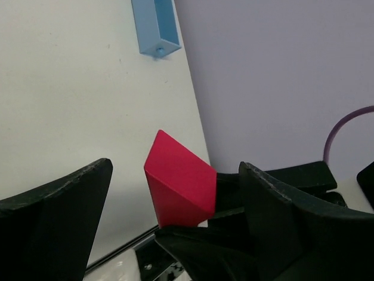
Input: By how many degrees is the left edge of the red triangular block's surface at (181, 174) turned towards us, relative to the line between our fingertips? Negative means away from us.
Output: 38
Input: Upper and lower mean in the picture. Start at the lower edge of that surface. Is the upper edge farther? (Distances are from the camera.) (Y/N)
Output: Y
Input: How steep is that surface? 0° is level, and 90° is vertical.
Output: 21°.
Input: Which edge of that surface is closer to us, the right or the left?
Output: The left edge.
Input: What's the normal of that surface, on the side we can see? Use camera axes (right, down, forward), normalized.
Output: x=0.63, y=-0.51, z=-0.59
